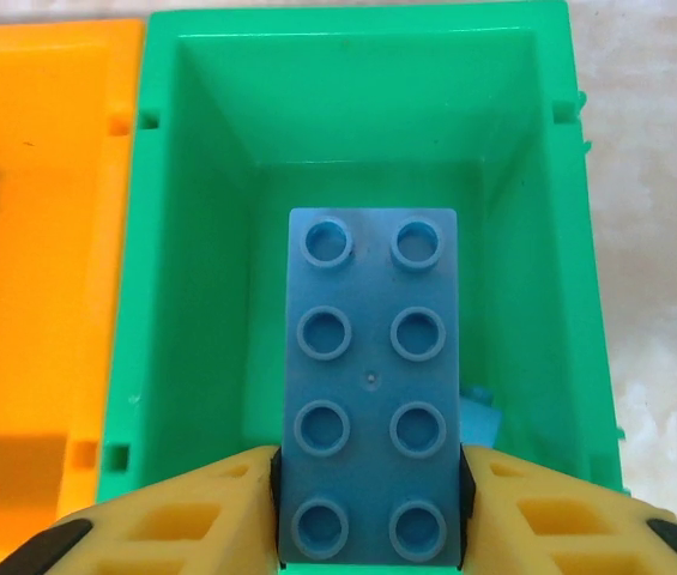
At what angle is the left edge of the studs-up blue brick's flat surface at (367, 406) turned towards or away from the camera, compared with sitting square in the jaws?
2 degrees away
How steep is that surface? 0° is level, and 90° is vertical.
2 degrees
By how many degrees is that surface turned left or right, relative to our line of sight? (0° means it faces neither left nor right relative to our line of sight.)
2 degrees left
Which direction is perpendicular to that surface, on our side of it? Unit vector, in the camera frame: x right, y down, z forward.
(-0.09, -0.15, -0.98)
